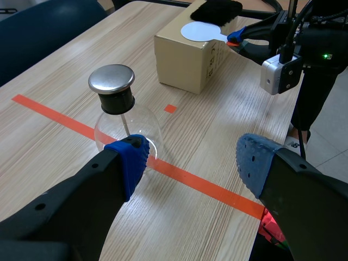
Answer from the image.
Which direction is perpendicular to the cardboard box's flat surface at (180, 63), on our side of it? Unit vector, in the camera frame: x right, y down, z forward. (-0.49, 0.68, -0.55)
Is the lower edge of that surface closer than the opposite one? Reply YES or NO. NO
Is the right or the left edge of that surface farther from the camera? left
